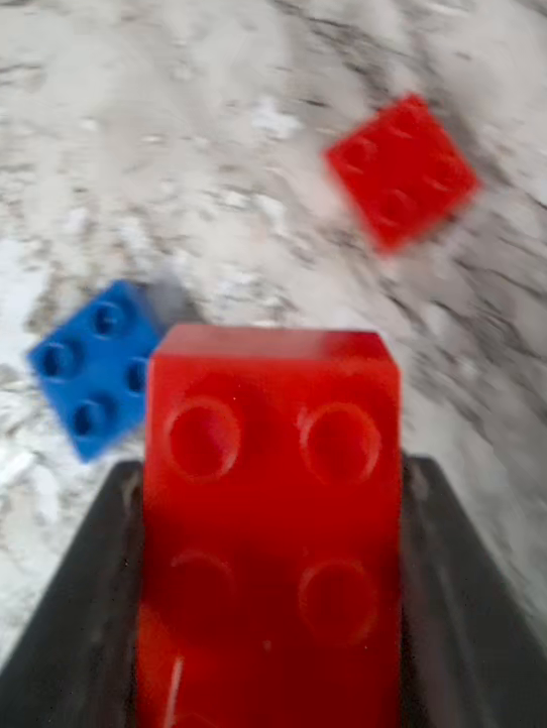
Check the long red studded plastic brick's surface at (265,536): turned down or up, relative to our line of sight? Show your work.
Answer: Normal (right, down, forward): x=0.02, y=0.20, z=-0.98
Result: down
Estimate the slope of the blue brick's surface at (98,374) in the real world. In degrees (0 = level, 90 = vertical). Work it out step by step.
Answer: Normal (right, down, forward): x=-0.06, y=-0.02, z=-1.00
Up: x=-0.08, y=0.00, z=-1.00
Result: 1 degree
